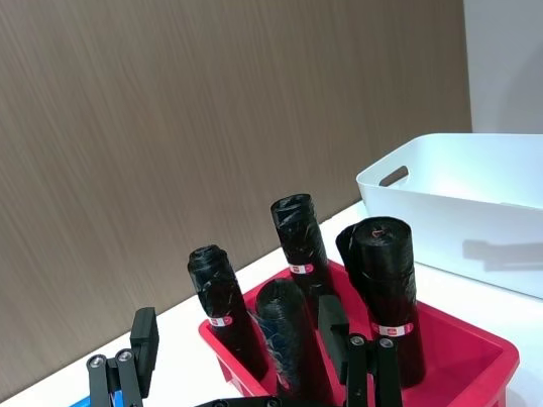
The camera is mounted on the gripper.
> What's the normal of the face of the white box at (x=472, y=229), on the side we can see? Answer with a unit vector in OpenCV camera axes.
x=-0.72, y=0.50, z=-0.48
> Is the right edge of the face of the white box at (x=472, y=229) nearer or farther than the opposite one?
nearer
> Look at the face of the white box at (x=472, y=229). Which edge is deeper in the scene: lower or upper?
lower
